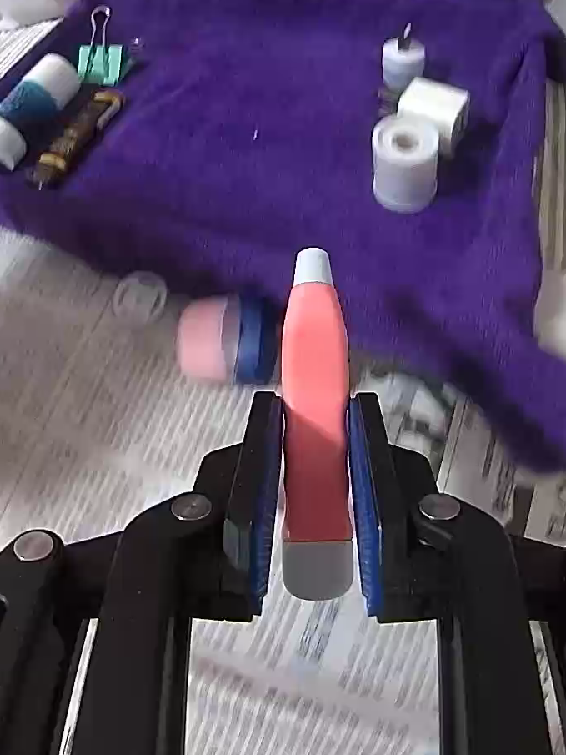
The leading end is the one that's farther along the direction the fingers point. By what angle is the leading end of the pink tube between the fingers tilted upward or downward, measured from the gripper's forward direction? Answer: Up by 49 degrees
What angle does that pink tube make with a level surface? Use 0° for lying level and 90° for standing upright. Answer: 5 degrees
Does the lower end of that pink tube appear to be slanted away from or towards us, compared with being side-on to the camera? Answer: Towards
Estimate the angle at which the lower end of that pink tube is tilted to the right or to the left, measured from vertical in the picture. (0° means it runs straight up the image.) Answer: Right by 2 degrees
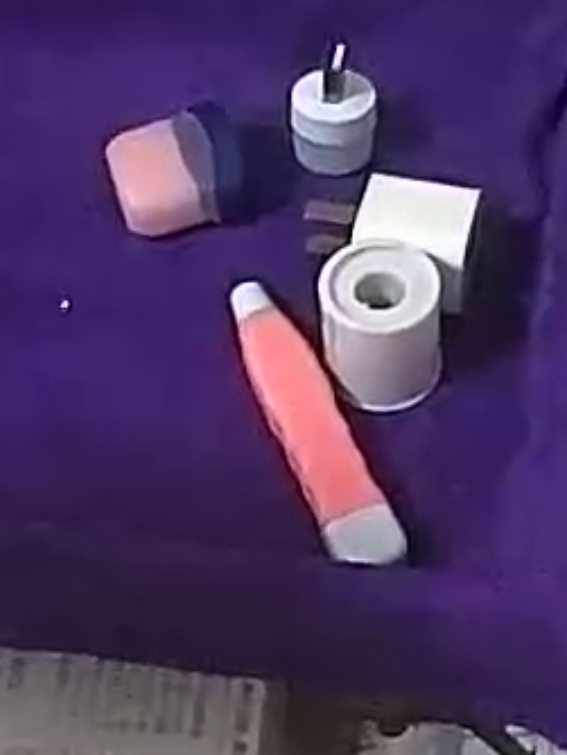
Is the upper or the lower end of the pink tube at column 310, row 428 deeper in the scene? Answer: Upper
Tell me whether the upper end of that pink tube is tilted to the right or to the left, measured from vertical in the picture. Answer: Left
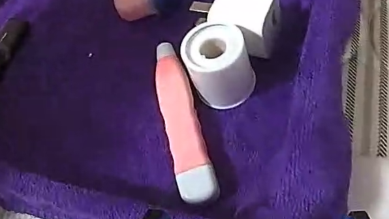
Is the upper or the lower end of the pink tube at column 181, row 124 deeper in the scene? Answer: Upper
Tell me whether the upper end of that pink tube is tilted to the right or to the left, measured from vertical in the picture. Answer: Left
